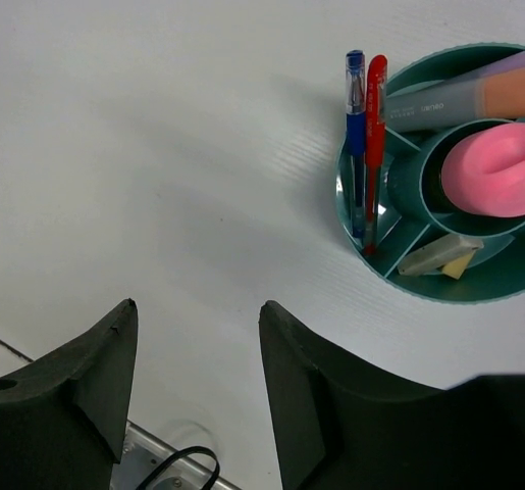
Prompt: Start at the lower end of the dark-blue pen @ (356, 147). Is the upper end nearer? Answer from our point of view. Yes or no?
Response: yes

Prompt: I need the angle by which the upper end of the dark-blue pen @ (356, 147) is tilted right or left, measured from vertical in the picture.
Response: left by 1 degree

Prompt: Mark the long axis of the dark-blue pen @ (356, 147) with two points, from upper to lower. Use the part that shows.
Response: (355, 50) and (358, 237)

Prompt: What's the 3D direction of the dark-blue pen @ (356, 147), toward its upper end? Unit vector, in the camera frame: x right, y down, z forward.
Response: (-0.17, -0.69, -0.70)

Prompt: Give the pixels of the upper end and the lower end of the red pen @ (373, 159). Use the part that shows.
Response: (378, 55) and (369, 254)

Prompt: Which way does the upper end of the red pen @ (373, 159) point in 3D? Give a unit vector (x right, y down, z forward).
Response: (-0.15, -0.69, -0.71)

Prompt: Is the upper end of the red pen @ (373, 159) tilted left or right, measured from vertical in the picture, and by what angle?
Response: right by 3 degrees

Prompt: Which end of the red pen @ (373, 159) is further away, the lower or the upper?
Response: lower

